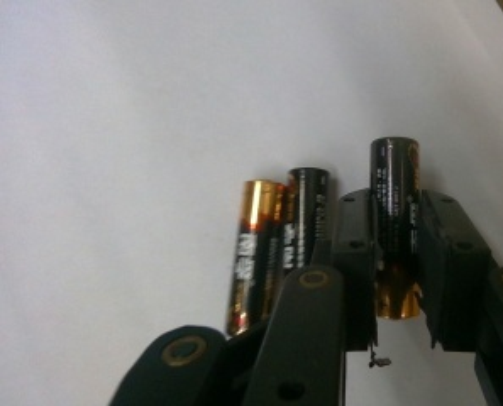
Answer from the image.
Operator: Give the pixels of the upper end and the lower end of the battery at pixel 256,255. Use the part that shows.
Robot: 265,180 and 247,334
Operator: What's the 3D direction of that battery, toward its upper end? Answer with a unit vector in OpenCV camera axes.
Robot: [0.12, -0.99, 0.10]
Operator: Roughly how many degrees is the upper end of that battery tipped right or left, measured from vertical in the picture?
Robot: Right by 7 deg.
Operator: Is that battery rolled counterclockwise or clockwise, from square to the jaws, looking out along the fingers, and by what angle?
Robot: Clockwise by 5 deg.
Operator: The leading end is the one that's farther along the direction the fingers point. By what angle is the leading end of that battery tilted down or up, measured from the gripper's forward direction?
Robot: Up by 65 deg.
